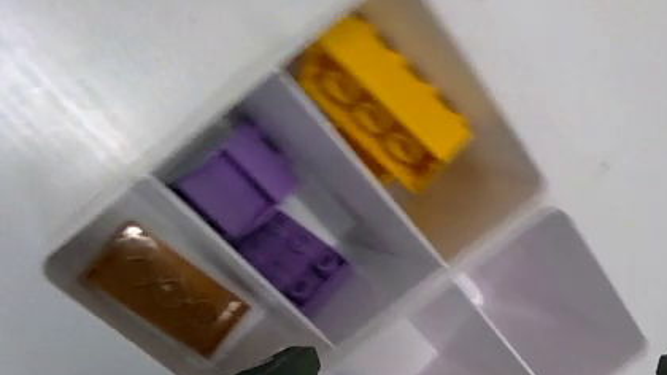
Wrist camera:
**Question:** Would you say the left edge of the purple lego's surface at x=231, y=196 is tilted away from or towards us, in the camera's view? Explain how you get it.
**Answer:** Normal (right, down, forward): [0.36, 0.13, -0.92]
Result: Towards.

